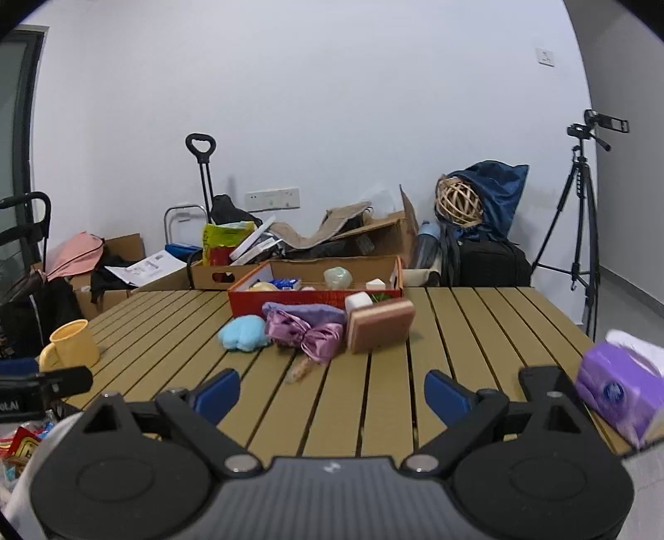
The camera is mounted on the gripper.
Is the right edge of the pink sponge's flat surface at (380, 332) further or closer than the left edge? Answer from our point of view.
Further.
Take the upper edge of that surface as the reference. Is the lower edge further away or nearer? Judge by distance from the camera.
Further away.
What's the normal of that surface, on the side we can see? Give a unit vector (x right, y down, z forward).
(0.28, 0.56, -0.78)
